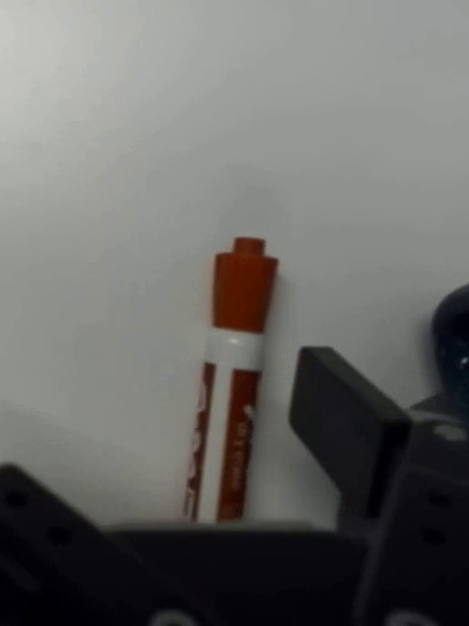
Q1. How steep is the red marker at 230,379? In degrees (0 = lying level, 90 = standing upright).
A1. 2 degrees

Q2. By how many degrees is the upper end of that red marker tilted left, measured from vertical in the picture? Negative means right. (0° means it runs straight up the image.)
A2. -7

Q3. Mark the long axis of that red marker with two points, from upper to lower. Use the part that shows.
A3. 249,237 and 211,525

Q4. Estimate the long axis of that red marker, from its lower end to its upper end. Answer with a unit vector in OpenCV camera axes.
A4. x=0.13, y=-0.99, z=0.02

